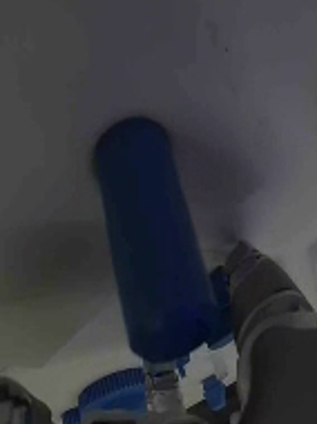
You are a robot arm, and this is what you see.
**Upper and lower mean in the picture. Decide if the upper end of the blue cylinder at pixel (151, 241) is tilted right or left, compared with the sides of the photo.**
left

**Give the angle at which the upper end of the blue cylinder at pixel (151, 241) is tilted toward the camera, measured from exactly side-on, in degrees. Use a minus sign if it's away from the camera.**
-37

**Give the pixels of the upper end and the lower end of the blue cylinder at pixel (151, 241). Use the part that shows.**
(123, 121) and (182, 357)

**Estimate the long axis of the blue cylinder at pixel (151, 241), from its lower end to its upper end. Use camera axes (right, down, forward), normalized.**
[-0.26, -0.75, 0.60]

